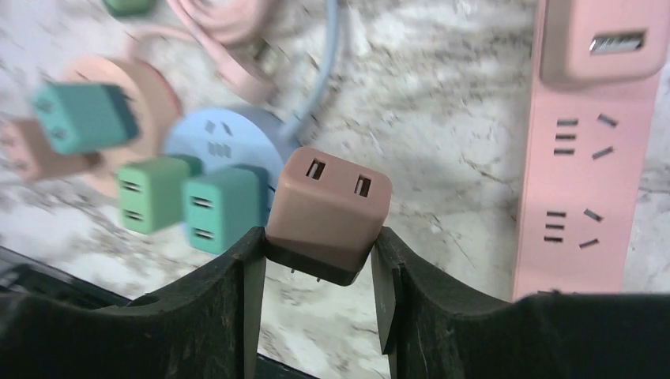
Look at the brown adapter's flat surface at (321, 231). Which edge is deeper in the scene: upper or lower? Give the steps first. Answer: Normal (right, down, forward): x=-0.20, y=0.52, z=-0.83
Result: The lower edge.
